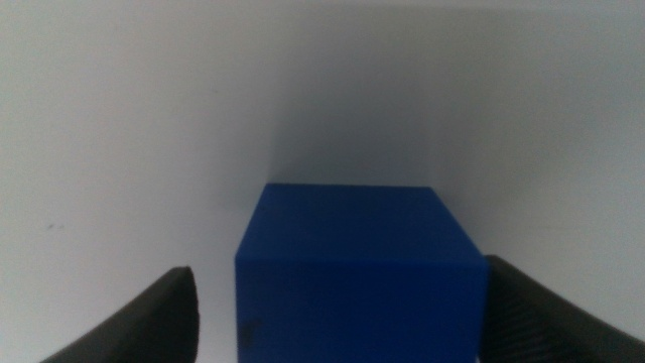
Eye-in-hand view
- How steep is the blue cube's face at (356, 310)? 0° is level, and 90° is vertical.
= 2°
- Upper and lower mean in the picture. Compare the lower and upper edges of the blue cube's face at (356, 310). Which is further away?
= Lower
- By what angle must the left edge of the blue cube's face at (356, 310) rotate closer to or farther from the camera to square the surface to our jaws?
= 0°
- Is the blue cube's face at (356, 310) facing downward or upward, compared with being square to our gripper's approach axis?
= Up
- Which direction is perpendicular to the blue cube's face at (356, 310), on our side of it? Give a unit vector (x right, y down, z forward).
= [0.00, 0.18, -0.98]
